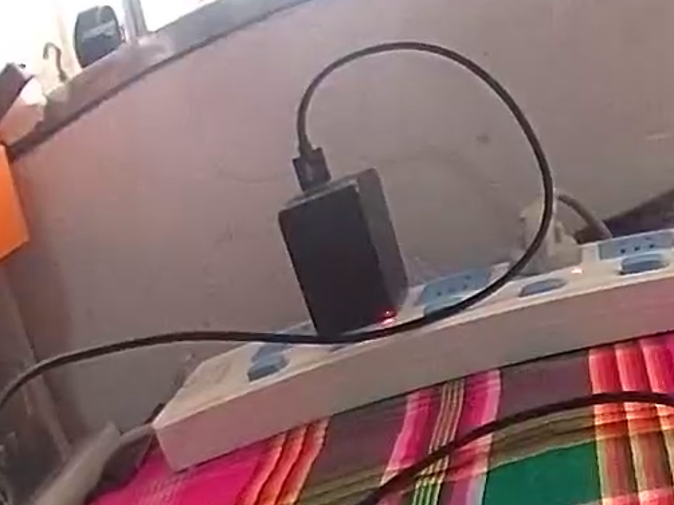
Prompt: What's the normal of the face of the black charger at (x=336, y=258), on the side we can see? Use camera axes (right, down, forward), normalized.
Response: (-0.20, 0.21, -0.96)

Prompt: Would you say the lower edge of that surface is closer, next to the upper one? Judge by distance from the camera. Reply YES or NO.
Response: NO

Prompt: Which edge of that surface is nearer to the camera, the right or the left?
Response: right

